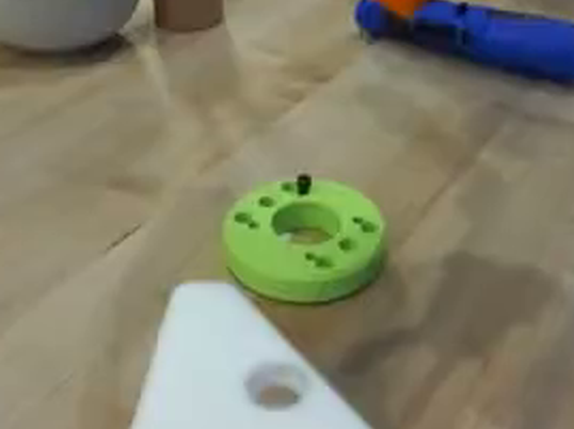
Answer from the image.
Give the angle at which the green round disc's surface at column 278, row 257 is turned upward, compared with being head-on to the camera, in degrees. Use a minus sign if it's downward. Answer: 48
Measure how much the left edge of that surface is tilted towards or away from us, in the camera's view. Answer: away from us by 1°
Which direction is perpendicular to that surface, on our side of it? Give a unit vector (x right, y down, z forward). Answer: x=-0.01, y=-0.78, z=-0.63
